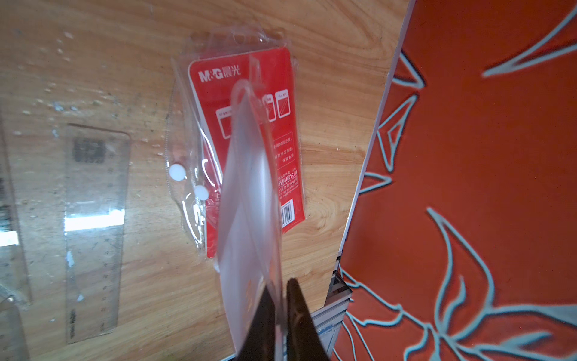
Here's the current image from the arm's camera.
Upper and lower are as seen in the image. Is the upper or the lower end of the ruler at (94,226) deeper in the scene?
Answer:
the lower end
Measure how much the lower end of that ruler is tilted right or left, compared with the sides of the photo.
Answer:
left by 1°
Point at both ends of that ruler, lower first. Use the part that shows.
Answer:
(92,339) and (96,127)
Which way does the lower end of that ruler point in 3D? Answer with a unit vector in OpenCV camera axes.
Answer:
x=-0.26, y=0.93, z=0.27
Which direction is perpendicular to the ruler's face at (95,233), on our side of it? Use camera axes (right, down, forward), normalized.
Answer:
x=0.53, y=0.37, z=-0.76
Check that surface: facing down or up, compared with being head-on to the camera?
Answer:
down
